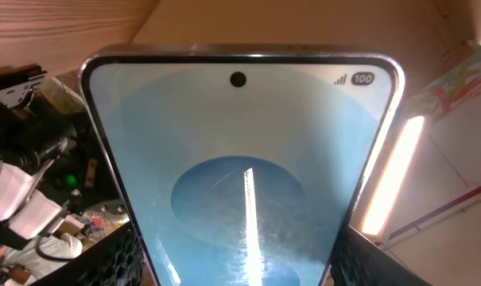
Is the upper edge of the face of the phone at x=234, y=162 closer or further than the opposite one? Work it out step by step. Normal (right, down, forward): [-0.03, 0.53, -0.85]
Result: closer
